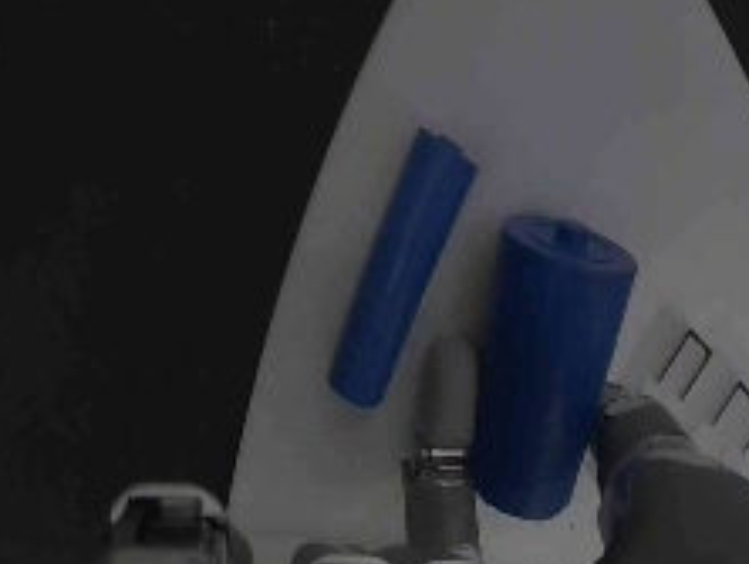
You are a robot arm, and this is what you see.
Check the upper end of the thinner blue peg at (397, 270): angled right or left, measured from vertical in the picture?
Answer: right
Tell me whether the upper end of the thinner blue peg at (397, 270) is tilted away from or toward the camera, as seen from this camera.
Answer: toward
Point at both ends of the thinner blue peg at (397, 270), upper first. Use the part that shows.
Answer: (451, 141) and (349, 402)
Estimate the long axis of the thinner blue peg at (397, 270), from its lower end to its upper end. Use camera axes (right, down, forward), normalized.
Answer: [0.40, -0.89, -0.23]
